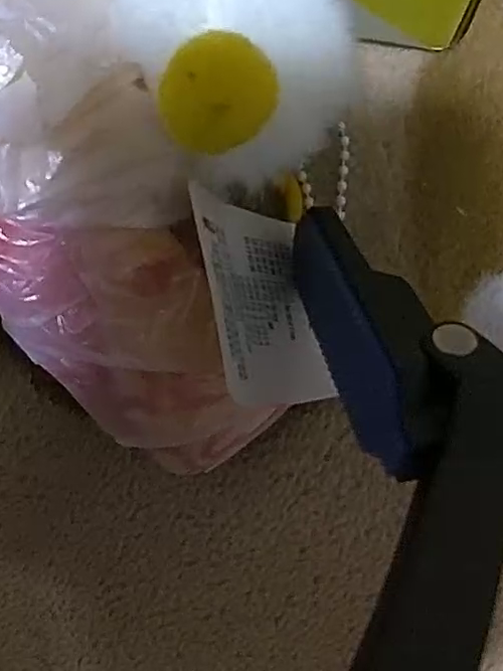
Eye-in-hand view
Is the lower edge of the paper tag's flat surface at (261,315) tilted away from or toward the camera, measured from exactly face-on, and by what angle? 6 deg away
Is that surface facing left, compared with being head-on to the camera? nope
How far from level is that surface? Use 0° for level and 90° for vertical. 47 deg
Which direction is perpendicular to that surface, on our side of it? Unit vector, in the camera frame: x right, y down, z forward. x=0.70, y=0.10, z=-0.71
